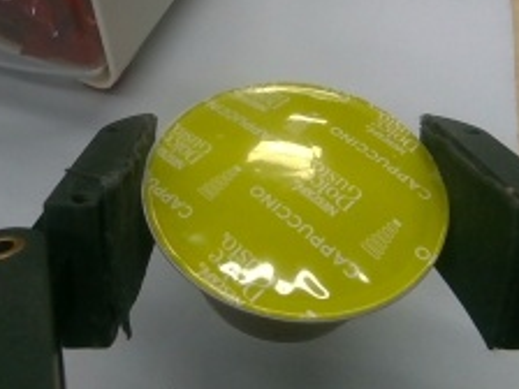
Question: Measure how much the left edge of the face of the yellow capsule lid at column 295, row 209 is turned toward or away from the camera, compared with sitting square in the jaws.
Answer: 1 degree toward

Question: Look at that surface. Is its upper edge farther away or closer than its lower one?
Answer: farther away

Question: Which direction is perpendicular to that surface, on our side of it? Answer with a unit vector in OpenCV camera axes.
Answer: x=0.05, y=-0.56, z=-0.83

